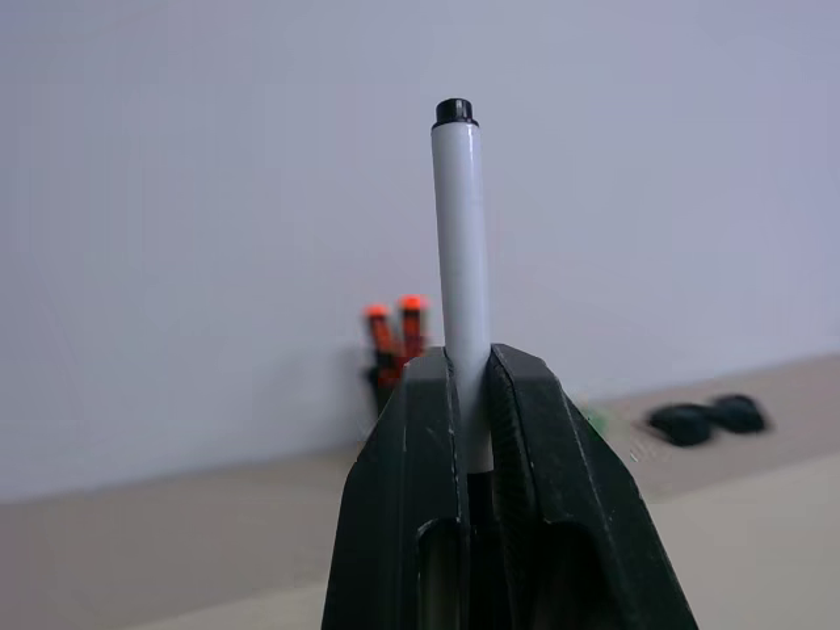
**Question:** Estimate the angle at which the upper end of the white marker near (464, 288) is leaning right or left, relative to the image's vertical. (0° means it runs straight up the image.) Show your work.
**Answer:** Ends: upper (452, 98); lower (474, 473)
Result: left by 3°

